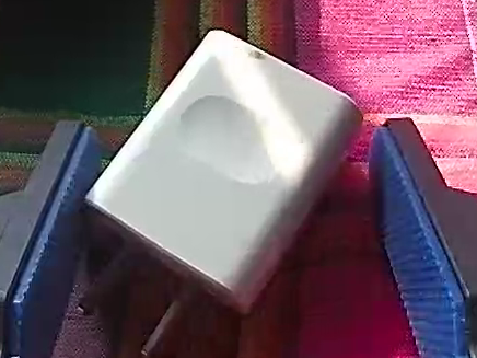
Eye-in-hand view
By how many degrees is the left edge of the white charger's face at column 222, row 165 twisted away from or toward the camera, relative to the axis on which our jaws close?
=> 3 deg away.
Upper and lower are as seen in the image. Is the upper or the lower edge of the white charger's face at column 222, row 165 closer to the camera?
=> Lower.
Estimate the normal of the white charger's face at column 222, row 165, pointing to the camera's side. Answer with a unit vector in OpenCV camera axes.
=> (-0.04, -0.32, -0.95)
